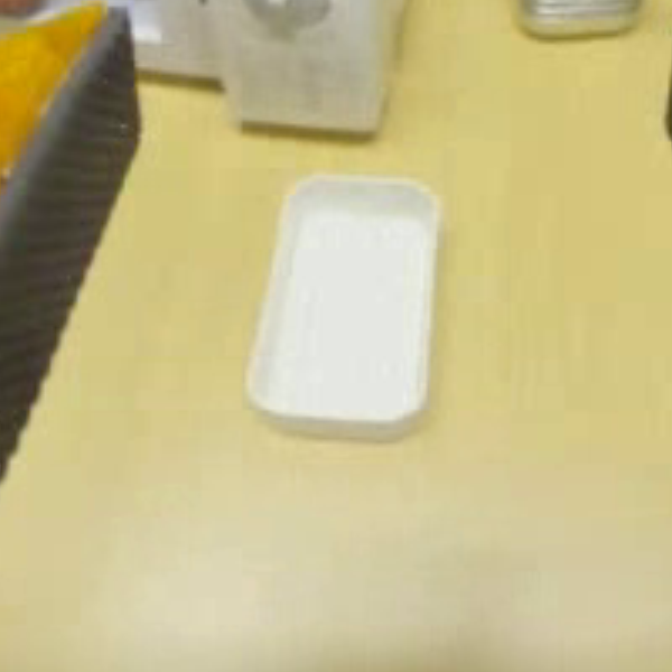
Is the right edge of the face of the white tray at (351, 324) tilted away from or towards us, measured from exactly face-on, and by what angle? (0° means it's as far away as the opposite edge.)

9 deg towards

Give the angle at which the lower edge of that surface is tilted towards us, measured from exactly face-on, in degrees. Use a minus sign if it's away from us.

25

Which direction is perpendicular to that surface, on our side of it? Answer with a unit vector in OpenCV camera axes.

[-0.15, -0.40, -0.90]

